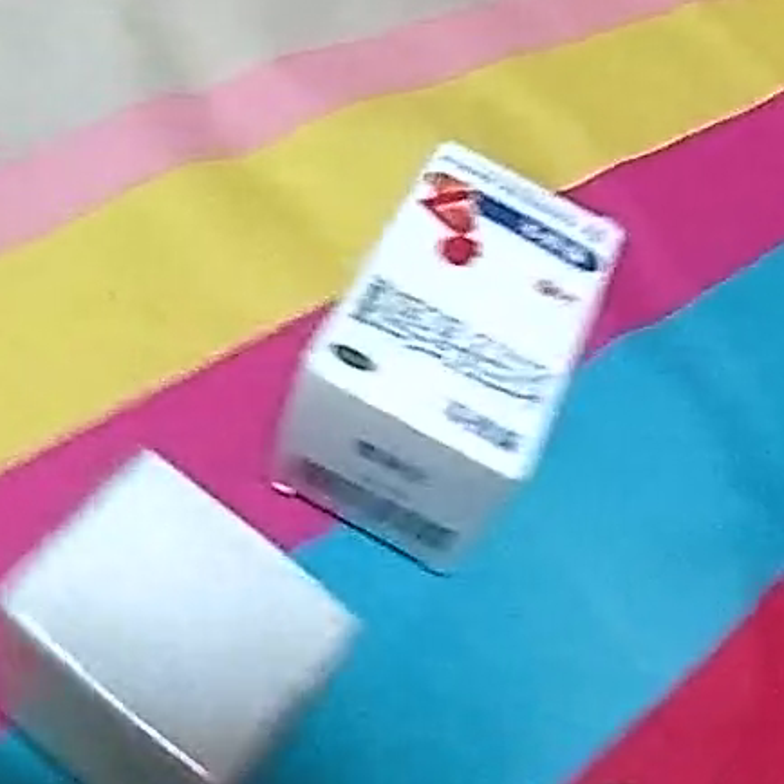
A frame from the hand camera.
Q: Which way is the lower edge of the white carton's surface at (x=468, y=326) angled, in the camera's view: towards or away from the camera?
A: towards
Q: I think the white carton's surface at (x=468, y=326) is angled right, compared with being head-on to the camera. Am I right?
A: yes
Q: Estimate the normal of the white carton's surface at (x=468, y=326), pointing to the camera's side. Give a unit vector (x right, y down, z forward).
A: [0.28, -0.53, -0.80]
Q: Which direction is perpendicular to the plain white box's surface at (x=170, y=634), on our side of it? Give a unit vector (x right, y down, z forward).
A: [0.30, -0.52, -0.80]
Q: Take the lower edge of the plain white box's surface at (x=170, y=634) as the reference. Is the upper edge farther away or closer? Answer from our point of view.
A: farther away
